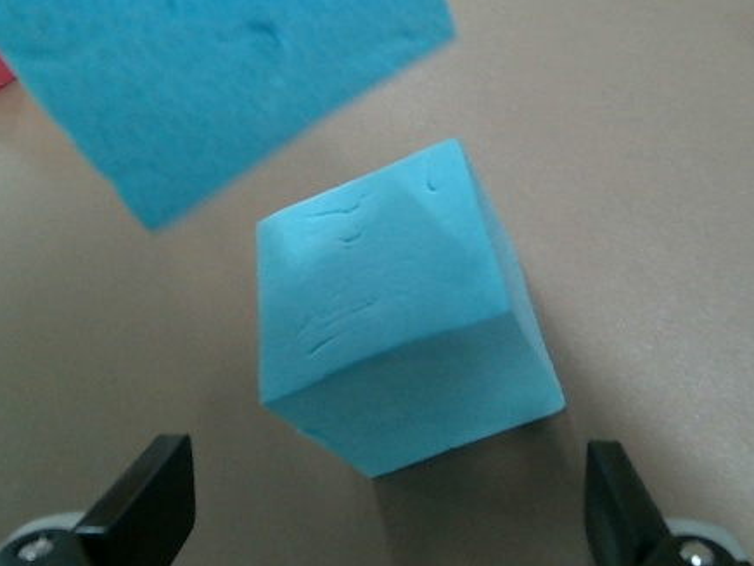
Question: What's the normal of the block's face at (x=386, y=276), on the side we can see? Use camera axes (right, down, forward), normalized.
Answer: (-0.39, -0.49, -0.78)

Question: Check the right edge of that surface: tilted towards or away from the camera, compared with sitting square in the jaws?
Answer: towards

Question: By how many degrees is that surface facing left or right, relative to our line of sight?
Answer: 26 degrees left

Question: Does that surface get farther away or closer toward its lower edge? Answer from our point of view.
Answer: closer

